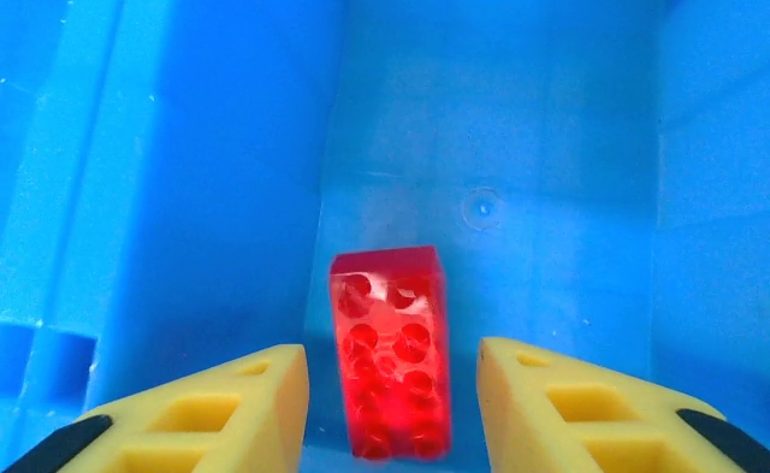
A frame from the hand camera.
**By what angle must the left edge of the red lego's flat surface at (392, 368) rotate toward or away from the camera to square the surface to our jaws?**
Turn it toward the camera by 5 degrees

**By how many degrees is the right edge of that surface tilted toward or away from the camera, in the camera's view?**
Toward the camera by 5 degrees

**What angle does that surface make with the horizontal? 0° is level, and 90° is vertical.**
12 degrees

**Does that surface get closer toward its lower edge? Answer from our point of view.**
No

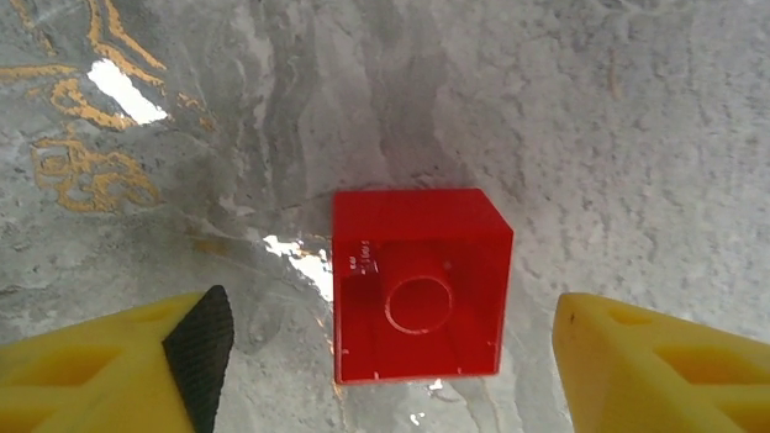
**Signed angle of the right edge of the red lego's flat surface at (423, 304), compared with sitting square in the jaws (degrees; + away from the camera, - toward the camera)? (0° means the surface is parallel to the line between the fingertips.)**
8

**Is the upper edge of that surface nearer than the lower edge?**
Yes

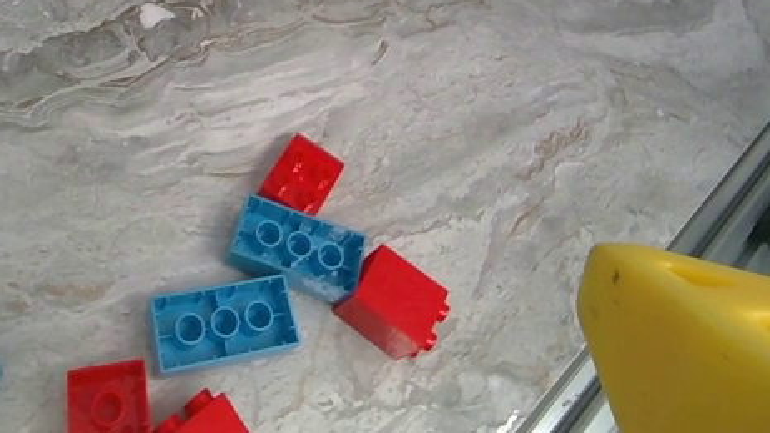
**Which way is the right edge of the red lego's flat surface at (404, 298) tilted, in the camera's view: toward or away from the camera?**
Away from the camera

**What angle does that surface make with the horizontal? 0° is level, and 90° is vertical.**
1 degree

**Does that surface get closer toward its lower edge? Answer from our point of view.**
Yes

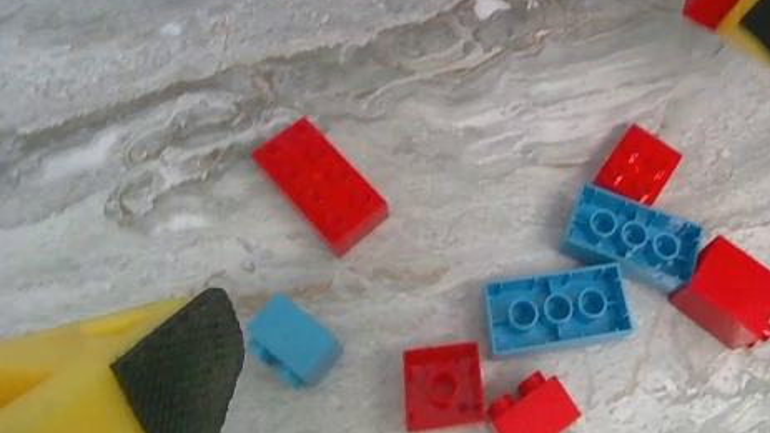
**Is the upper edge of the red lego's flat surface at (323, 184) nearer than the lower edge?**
No

